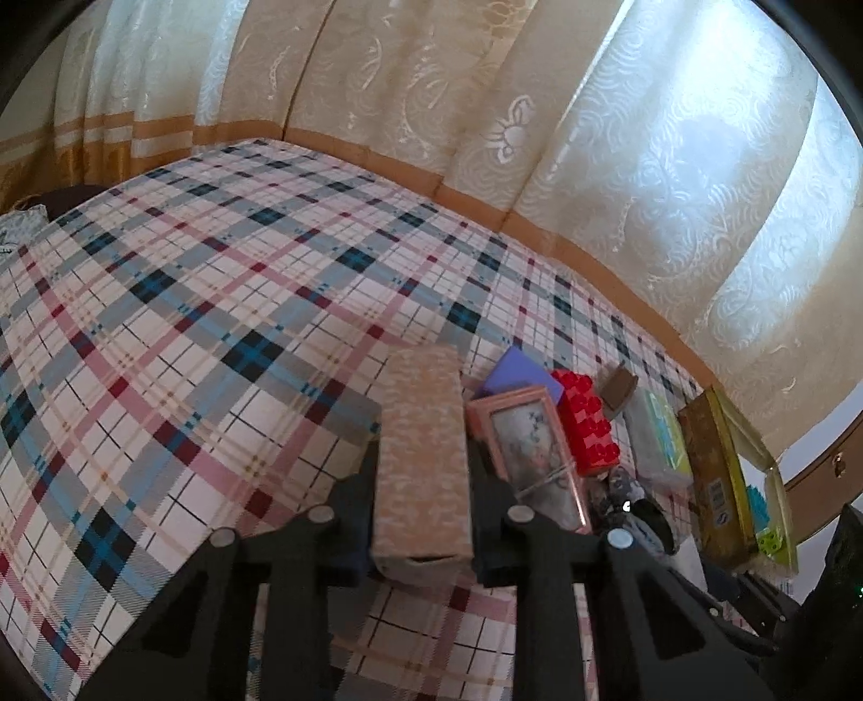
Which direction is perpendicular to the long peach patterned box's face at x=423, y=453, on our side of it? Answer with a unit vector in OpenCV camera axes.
(-0.05, -0.74, -0.67)

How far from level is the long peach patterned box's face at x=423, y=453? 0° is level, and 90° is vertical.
26°.

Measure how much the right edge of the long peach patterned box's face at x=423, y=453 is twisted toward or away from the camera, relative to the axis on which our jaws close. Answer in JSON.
{"direction": "toward", "degrees": 5}

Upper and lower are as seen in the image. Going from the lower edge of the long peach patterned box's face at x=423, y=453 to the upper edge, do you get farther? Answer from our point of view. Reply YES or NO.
YES

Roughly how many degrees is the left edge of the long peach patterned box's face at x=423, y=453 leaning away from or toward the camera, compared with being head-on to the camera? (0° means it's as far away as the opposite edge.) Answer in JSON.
{"direction": "away", "degrees": 4}

